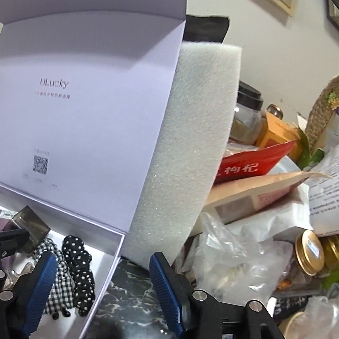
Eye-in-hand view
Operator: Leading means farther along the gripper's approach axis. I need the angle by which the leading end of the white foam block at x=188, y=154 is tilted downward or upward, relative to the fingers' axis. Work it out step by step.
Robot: Ends: lower x=142, y=266; upper x=217, y=39
Axis, upper to lower (right, down, forward): (-0.31, 0.90, 0.30)
Fingers: (-0.32, -0.10, 0.94)
Result: 73° down
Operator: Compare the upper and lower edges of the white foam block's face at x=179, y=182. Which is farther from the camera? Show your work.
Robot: Normal (right, down, forward): (-0.28, 0.24, -0.93)
Result: Lower
